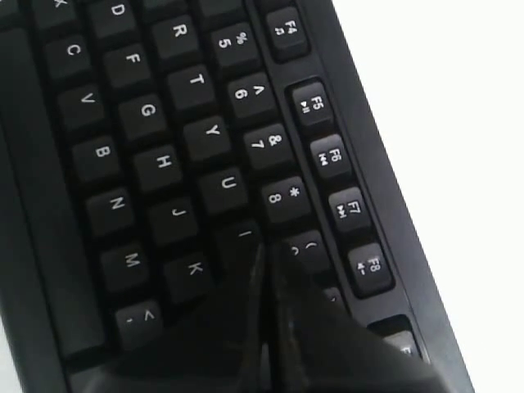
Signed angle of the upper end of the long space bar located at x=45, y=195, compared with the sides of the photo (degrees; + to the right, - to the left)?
-13

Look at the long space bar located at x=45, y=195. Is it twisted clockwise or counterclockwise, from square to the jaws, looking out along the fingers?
CCW

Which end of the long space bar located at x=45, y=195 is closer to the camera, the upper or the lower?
Lower

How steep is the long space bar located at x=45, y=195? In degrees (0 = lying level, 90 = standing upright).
0 deg

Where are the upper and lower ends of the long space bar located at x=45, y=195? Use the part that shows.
x=8, y=29 and x=81, y=353

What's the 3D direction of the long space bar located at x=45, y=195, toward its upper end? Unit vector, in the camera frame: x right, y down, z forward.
[-0.28, -0.96, 0.08]

